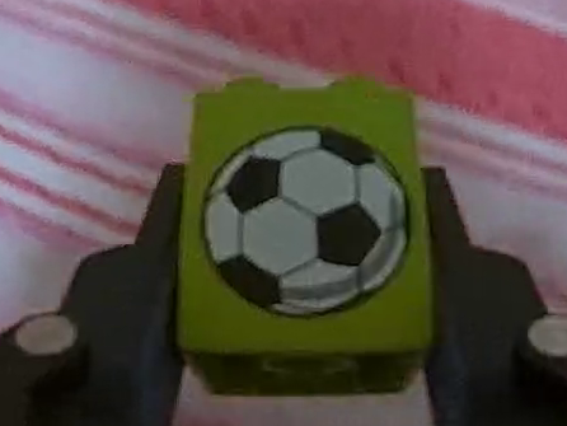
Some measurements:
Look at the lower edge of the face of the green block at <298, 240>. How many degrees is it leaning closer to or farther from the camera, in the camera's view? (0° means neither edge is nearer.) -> Closer to the camera by 19 degrees.
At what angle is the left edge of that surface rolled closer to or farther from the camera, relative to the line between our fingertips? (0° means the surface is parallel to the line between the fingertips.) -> Farther from the camera by 3 degrees.
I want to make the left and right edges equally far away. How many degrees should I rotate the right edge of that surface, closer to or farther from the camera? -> Turn it farther from the camera by 2 degrees.
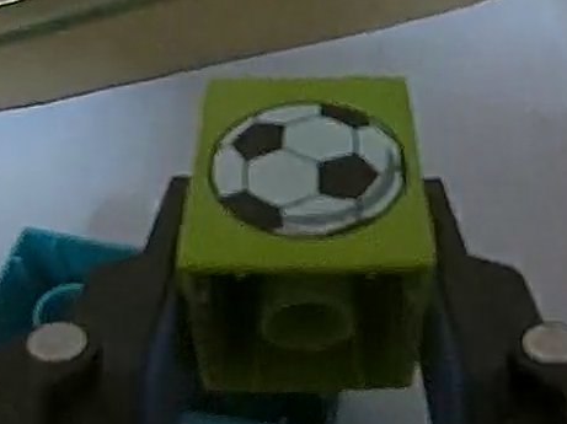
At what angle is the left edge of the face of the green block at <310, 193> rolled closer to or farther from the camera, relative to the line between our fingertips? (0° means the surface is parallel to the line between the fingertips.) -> Farther from the camera by 1 degree.
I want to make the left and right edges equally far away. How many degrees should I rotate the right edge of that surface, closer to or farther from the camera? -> 0 degrees.
